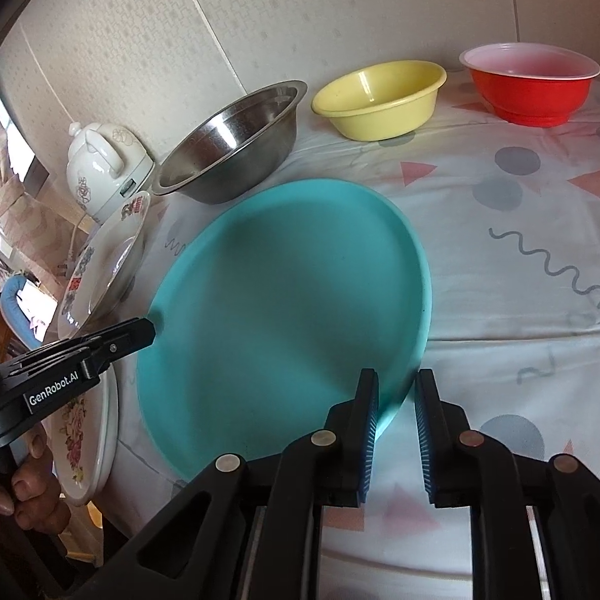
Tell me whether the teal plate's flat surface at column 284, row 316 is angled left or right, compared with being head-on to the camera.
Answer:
Left
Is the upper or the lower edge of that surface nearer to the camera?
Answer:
The lower edge
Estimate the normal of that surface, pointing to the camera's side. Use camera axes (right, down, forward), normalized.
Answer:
x=-0.47, y=-0.46, z=-0.76
